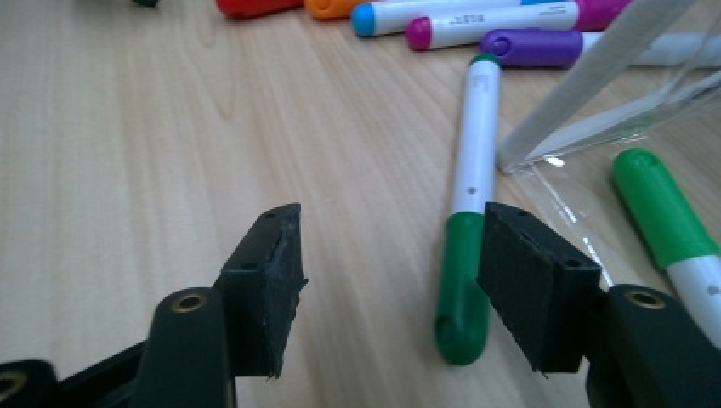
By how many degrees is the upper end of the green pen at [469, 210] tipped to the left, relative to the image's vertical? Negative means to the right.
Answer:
-6
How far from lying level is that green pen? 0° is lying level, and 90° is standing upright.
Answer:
1°
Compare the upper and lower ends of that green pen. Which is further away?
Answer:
upper
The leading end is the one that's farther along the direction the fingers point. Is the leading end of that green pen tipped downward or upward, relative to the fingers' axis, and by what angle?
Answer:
up by 43°
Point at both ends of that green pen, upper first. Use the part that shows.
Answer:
[485, 55] and [452, 364]
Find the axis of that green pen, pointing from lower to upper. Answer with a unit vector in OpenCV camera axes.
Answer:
(0.23, -0.85, 0.48)
